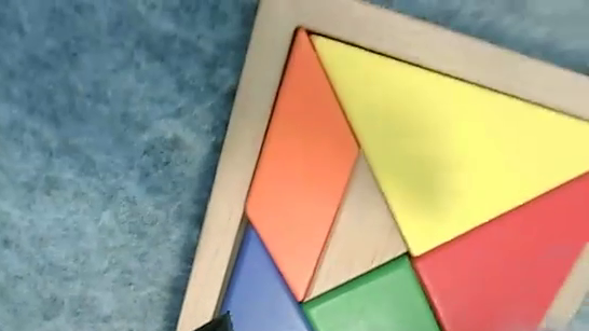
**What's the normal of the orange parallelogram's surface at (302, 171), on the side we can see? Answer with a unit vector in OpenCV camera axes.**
x=0.11, y=0.18, z=-0.98

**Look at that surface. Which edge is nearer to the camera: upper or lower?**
the upper edge

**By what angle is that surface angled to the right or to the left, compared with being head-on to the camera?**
8 degrees to the right

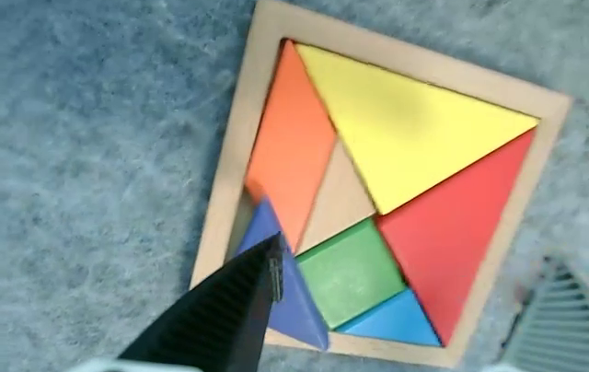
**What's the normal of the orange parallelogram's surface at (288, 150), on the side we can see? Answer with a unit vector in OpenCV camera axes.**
x=0.15, y=0.26, z=-0.96

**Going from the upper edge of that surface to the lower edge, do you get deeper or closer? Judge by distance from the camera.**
deeper

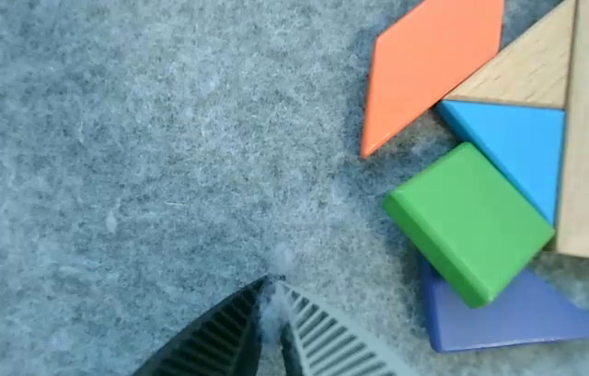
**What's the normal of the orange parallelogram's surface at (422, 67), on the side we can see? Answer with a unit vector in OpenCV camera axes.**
x=-0.02, y=-0.13, z=-0.99

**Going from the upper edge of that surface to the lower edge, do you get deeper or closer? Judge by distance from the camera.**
closer

